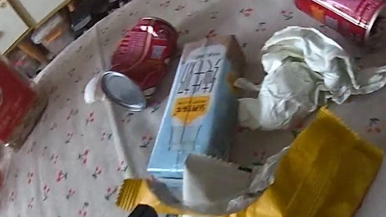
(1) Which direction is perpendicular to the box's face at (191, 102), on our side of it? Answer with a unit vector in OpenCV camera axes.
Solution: x=-0.41, y=-0.54, z=-0.74
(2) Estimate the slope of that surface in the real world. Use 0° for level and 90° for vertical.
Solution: 1 degree
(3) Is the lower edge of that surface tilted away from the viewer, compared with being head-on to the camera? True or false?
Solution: false
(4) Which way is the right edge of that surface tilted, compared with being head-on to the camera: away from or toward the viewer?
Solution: toward
